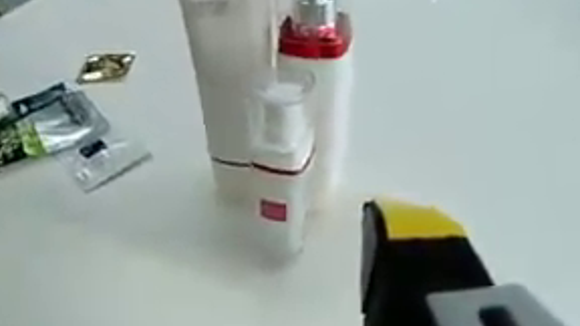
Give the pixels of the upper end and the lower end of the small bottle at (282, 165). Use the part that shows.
(278, 69) and (281, 260)
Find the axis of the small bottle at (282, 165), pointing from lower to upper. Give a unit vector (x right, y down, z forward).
[-0.02, -0.80, -0.59]
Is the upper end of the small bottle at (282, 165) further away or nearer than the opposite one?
Nearer
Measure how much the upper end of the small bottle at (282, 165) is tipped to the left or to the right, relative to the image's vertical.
To the left by 1 degree
